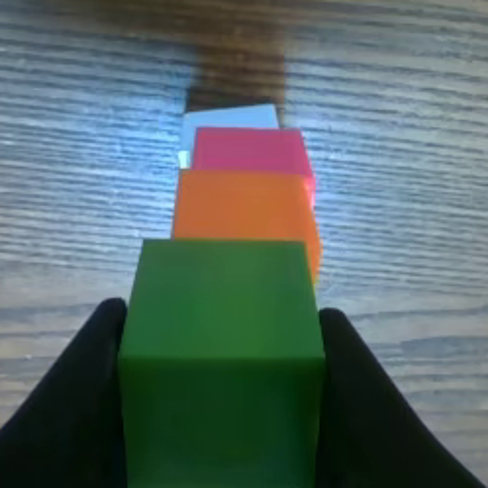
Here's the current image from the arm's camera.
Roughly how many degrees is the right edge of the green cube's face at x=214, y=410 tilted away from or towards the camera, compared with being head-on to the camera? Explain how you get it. Normal (right, down, forward): (0.05, 0.46, -0.89)
Result: 0 degrees
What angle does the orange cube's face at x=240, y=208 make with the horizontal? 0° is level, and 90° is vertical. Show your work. Normal (right, down, forward): (0.04, -0.74, -0.67)
Up: (0.04, 0.53, -0.84)
Result: 80 degrees
